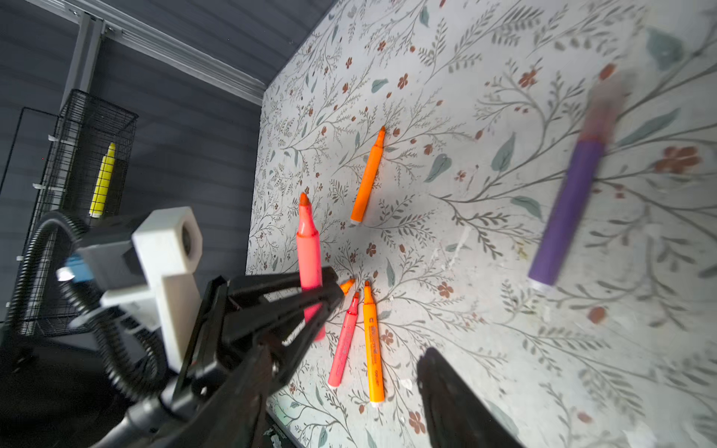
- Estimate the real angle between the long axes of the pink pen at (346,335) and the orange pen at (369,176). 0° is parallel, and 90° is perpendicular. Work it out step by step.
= Ends: upper (357,291); lower (333,387)
Axis, lower to upper (right, down, forward): [0.26, -0.96, -0.10]
Other ends: upper (384,126); lower (354,223)
Other axis, lower to upper: [0.31, -0.94, -0.13]
Result: 4°
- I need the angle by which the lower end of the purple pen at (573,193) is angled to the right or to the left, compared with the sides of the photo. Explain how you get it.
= Ends: lower (539,290); upper (615,74)
Result: left by 20°
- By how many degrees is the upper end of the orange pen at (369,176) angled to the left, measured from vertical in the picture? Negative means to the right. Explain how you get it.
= Ends: upper (384,126); lower (354,223)
Result: -17
